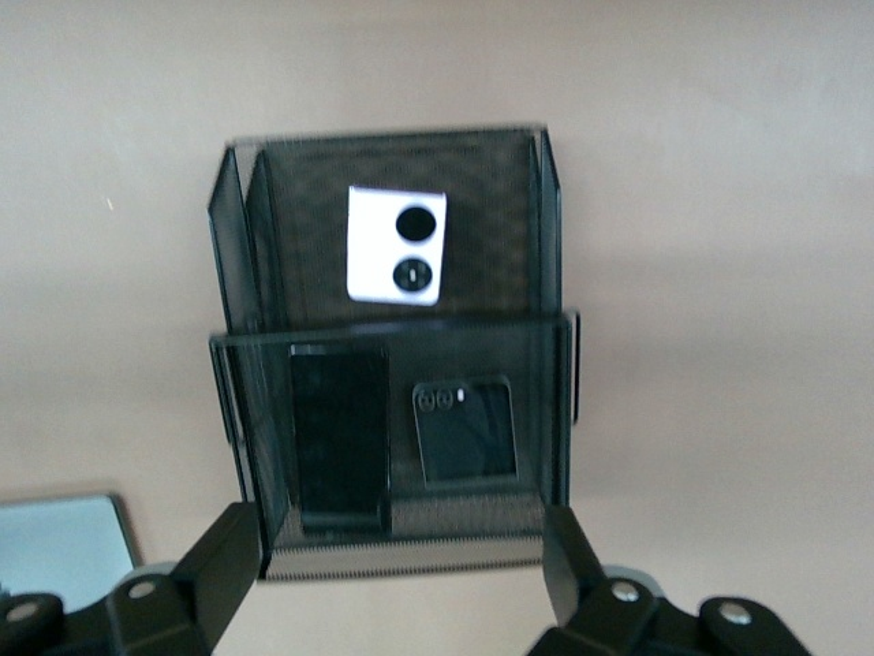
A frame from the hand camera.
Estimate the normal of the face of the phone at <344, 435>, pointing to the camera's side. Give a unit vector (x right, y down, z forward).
x=0.03, y=0.26, z=-0.97

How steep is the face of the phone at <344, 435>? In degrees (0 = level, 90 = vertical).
1°

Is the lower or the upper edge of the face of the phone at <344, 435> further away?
lower

